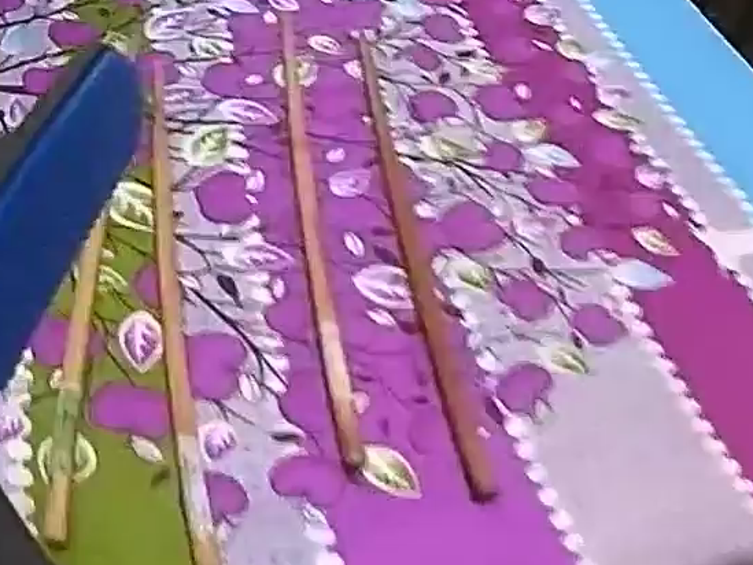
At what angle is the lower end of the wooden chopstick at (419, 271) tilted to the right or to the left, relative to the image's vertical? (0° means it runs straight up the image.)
To the right by 15°
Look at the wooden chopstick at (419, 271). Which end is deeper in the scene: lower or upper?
The upper end
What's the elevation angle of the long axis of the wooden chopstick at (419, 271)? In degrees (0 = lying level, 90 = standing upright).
0°
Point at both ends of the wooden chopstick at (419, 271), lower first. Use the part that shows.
(487, 500) and (360, 34)
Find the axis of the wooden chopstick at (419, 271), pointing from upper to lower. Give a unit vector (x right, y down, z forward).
(0.15, 0.79, -0.60)
